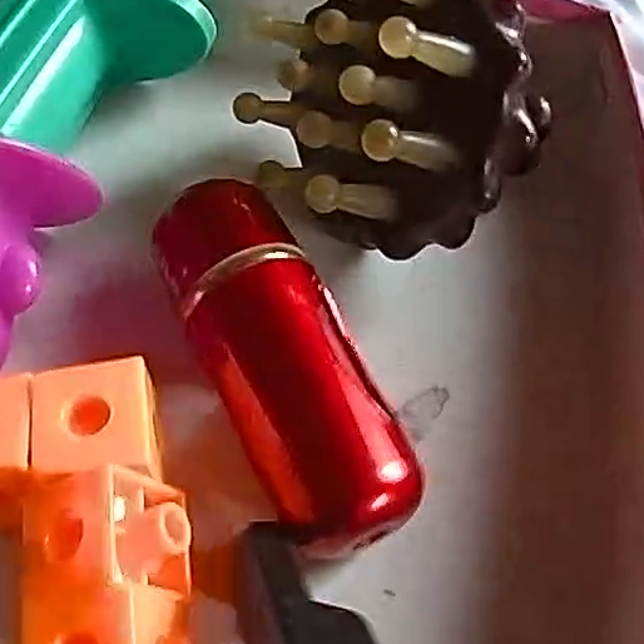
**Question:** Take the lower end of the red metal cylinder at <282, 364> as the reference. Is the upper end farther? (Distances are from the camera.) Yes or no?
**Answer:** Yes.

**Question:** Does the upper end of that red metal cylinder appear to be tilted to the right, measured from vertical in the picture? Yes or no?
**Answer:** No.

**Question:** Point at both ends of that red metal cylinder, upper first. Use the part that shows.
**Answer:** <191, 186> and <366, 544>

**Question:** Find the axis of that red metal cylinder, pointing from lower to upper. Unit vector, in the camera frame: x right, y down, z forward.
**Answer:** (-0.44, -0.82, 0.36)

